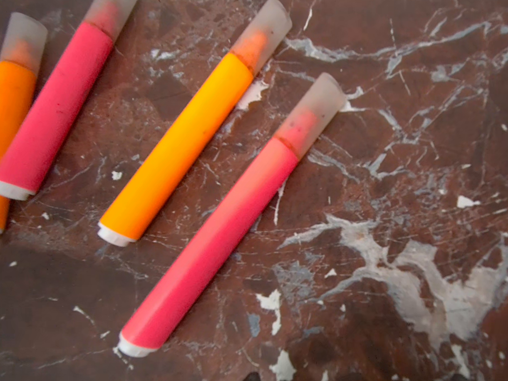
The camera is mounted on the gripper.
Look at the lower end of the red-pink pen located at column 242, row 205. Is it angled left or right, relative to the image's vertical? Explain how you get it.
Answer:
Ends: lower column 127, row 355; upper column 336, row 82
Result: Left
